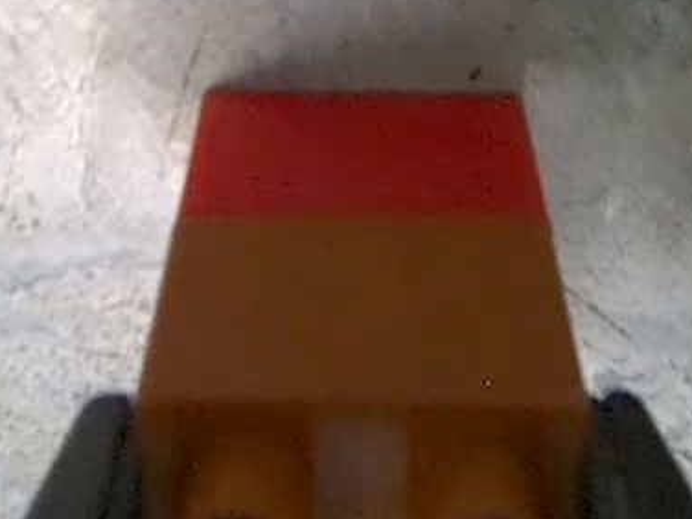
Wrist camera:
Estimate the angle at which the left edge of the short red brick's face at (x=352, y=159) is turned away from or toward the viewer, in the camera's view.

3 deg toward

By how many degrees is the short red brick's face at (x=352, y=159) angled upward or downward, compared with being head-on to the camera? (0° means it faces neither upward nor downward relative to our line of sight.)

50 deg up

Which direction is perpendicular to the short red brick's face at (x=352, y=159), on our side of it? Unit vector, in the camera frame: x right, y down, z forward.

(0.03, -0.72, -0.69)

